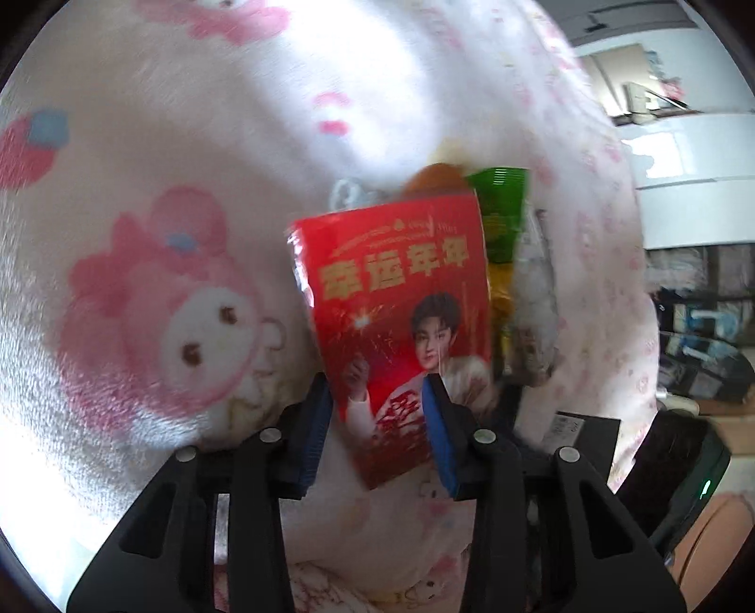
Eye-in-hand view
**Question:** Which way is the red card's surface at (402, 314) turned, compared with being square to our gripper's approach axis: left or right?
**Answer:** Right

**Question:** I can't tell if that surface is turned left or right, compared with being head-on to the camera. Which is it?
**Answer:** Right

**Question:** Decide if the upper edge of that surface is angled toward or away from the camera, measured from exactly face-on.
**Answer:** Toward the camera

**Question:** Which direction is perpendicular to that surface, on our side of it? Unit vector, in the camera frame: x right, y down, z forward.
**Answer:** x=0.43, y=0.19, z=-0.88

